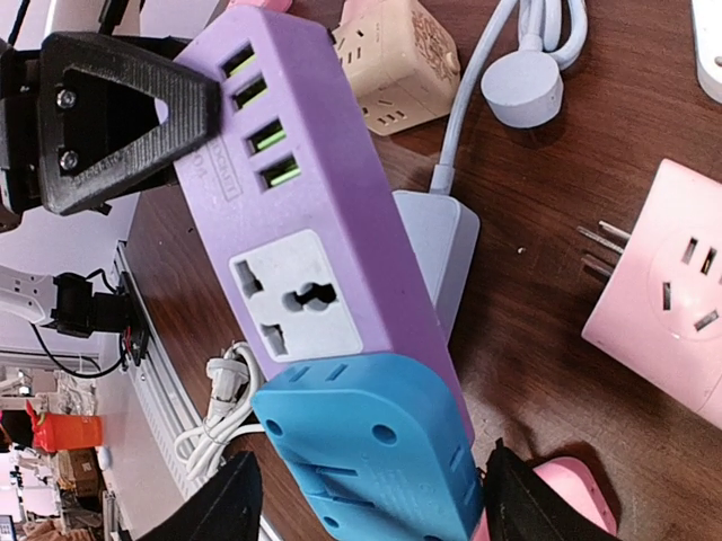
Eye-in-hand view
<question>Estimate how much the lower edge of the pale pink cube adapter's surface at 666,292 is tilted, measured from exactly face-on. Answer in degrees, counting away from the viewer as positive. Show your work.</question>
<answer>Normal (right, down, forward): [-0.66, -0.12, -0.74]
Result: -4</answer>
